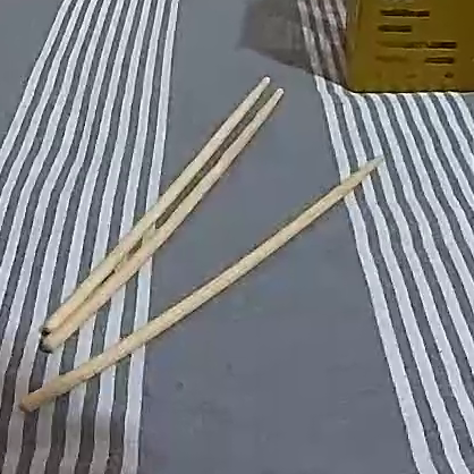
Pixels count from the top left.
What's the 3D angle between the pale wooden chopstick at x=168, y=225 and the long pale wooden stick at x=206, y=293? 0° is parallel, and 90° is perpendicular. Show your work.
Ends: upper x=284, y=92; lower x=46, y=351
Axis, lower to upper (right, down, forward): x=0.43, y=-0.60, z=0.67
Other ends: right x=379, y=158; left x=21, y=409
Other axis, left to right: x=0.67, y=-0.48, z=0.57
Result: 16 degrees
